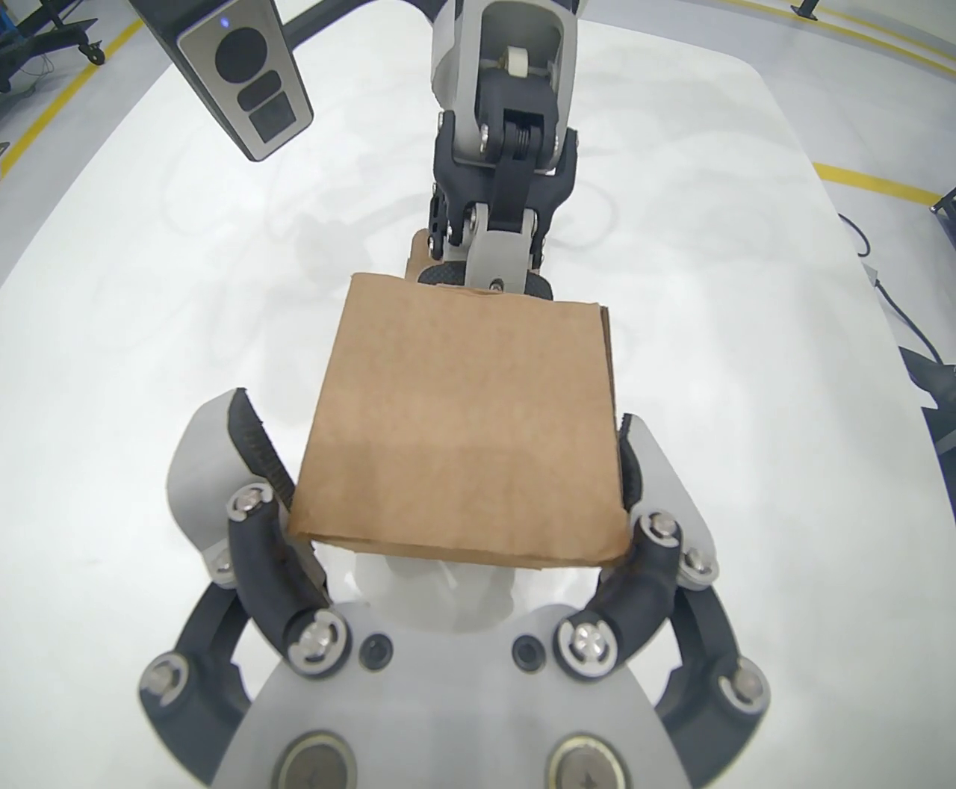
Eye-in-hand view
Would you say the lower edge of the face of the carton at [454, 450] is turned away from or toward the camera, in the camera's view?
Toward
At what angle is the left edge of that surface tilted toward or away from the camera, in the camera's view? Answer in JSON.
{"direction": "toward", "degrees": 4}
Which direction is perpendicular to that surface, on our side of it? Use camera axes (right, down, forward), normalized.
[0.12, -0.37, -0.92]
